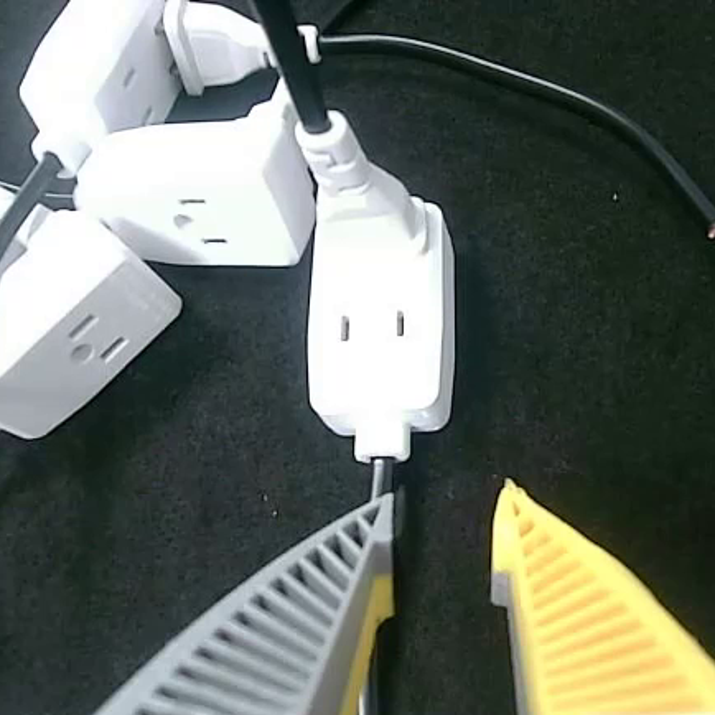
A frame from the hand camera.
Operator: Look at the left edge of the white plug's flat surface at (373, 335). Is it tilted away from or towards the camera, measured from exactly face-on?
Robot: Away
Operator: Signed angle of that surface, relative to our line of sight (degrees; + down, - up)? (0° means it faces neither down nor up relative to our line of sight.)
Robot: -11
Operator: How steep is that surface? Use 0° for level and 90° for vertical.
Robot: 13°
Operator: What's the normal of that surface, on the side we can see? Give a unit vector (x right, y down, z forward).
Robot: [-0.24, -0.15, -0.96]
